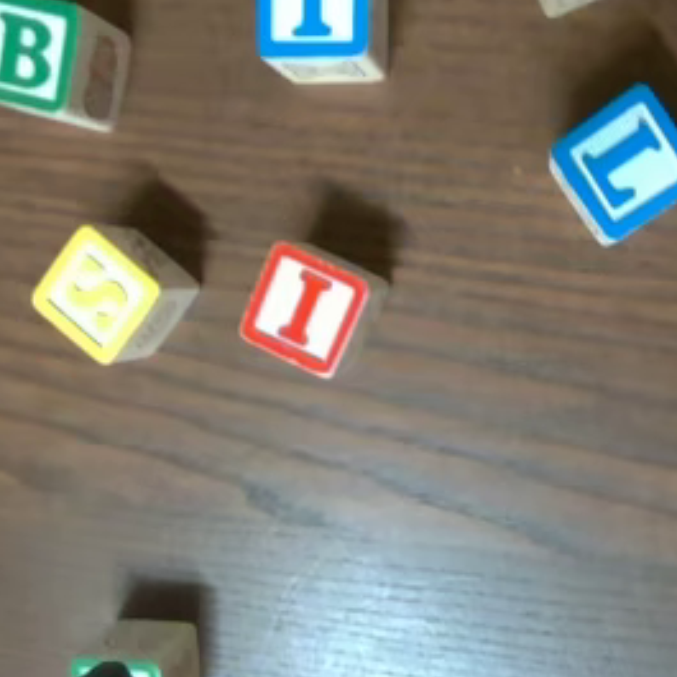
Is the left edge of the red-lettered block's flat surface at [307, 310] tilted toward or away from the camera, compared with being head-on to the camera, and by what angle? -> away by 16 deg
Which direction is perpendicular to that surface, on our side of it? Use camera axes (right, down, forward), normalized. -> [-0.24, 0.07, -0.97]
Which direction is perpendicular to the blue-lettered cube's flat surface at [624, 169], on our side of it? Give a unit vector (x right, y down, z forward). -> [-0.24, 0.07, -0.97]
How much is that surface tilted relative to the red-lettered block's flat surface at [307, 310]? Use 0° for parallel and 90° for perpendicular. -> 0 deg
